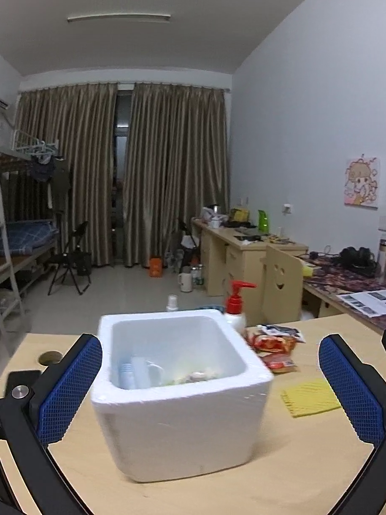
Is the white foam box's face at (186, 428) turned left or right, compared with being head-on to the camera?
right
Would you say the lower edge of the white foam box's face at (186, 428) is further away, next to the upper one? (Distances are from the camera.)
yes
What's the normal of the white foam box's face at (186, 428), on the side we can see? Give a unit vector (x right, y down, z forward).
[0.25, 0.22, -0.94]
